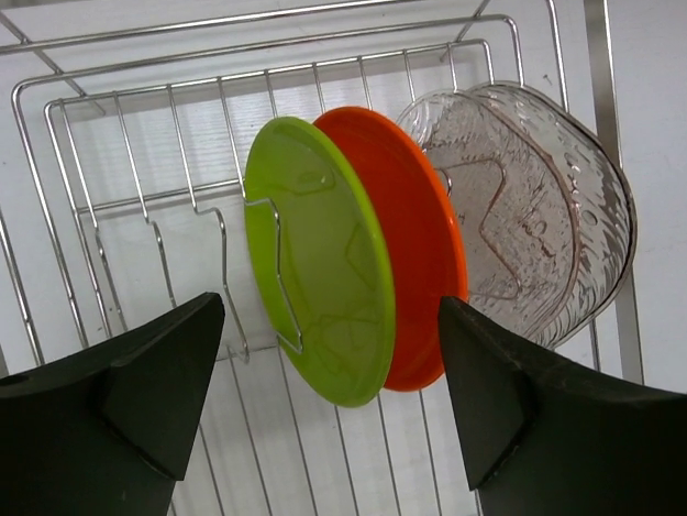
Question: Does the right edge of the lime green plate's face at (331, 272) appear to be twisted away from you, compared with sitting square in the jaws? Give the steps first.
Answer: Normal (right, down, forward): x=-0.83, y=0.21, z=-0.52
Line between the fingertips: x=1.00, y=0.00, z=-0.01
Result: No

